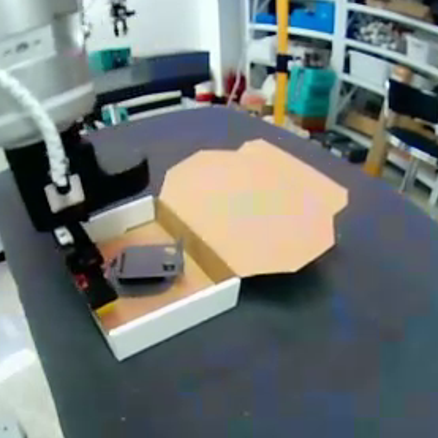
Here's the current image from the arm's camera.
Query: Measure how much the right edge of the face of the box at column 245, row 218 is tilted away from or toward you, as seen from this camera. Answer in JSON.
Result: {"direction": "toward", "degrees": 5}
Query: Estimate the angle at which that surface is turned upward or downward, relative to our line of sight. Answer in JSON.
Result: {"direction": "up", "degrees": 47}
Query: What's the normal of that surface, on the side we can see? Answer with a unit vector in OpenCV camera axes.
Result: x=-0.12, y=-0.73, z=-0.67
